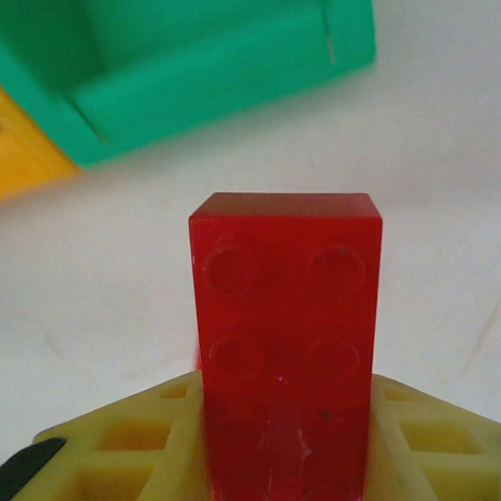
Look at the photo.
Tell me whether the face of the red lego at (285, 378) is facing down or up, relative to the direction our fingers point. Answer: Up
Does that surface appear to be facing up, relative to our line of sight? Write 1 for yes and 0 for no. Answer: 0
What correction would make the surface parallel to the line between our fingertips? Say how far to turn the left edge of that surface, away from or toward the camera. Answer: Turn it 4° toward the camera
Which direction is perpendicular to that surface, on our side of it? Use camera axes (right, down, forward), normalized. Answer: x=-0.14, y=0.27, z=-0.95
